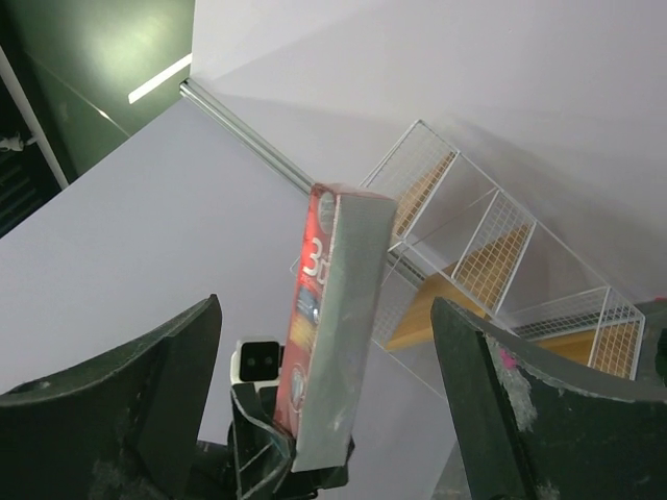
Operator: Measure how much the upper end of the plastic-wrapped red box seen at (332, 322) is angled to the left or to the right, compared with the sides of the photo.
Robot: Right by 10°
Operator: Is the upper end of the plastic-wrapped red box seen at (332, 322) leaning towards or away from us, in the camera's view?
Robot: Towards
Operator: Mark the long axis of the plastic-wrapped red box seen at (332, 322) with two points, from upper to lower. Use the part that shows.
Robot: (356, 187) and (304, 473)
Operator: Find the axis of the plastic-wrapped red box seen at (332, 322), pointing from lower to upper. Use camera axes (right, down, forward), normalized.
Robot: [0.17, -0.96, -0.23]
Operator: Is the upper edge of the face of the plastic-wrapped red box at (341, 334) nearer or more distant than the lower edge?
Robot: Nearer
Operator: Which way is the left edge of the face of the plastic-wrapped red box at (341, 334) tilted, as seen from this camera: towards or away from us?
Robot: Towards
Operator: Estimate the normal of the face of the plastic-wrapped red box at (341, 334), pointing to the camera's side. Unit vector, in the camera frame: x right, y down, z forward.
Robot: [0.26, 0.26, -0.93]
